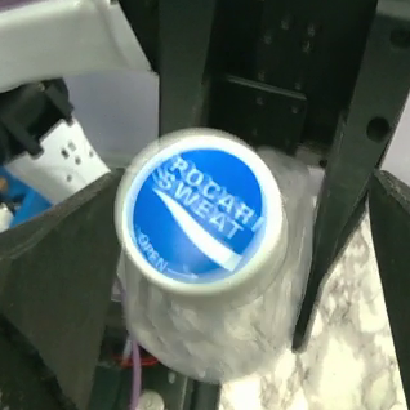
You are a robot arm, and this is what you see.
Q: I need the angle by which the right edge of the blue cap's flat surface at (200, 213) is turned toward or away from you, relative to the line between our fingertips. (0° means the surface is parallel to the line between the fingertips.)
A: Away by 2 deg.
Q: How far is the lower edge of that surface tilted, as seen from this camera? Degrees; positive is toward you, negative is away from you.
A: 2
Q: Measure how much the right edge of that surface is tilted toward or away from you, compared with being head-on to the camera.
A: Toward by 7 deg.
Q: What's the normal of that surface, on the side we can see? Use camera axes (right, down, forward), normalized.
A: [-0.11, -0.06, -0.99]
